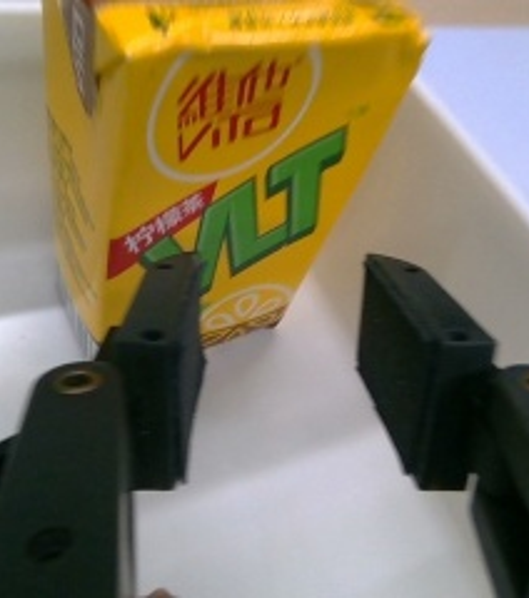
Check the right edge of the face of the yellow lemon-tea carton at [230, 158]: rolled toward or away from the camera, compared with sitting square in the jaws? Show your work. Normal (right, down, forward): (0.43, 0.79, -0.44)
Line between the fingertips: (1.00, 0.00, 0.03)
Result: away
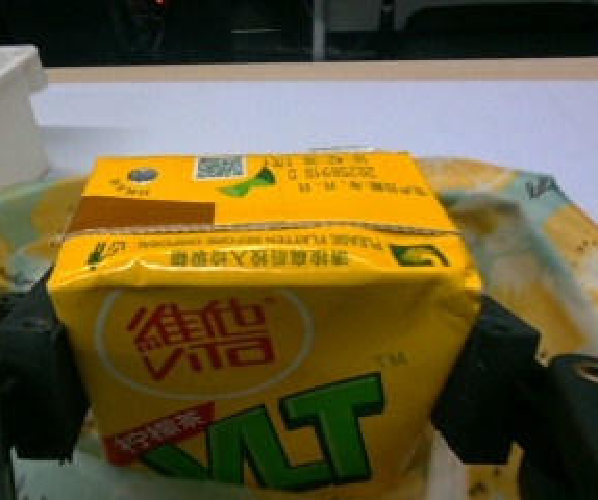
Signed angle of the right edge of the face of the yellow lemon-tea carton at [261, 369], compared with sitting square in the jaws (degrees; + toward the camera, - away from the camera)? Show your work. Normal (right, down, forward): (0.14, 0.51, -0.85)
Line between the fingertips: (0.98, 0.01, 0.21)
Result: 2
